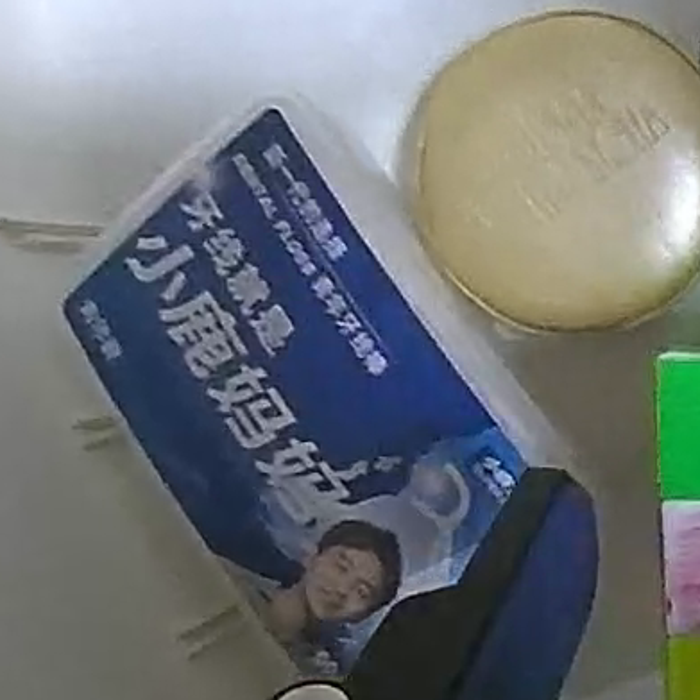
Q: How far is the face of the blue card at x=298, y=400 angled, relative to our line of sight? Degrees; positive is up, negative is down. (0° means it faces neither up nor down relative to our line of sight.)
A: -4
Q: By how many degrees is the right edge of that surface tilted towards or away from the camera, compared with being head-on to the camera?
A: 23° towards.
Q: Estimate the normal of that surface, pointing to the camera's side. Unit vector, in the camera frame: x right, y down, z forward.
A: x=-0.35, y=0.02, z=-0.94
